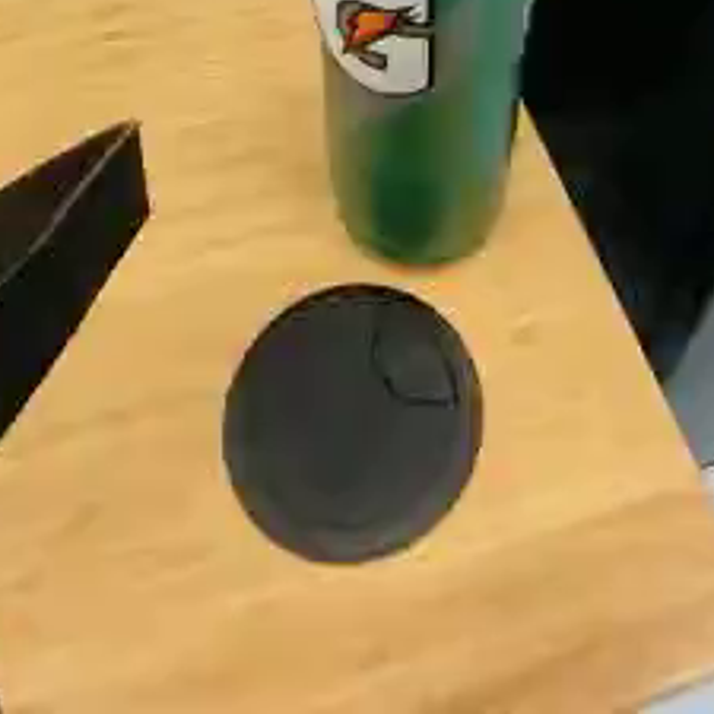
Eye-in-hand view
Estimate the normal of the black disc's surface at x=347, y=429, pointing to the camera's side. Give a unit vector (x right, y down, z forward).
[-0.06, -0.37, -0.93]
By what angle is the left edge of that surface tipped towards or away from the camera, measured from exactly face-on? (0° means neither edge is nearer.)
away by 4°
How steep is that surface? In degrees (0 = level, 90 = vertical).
1°
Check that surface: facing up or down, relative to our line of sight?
up
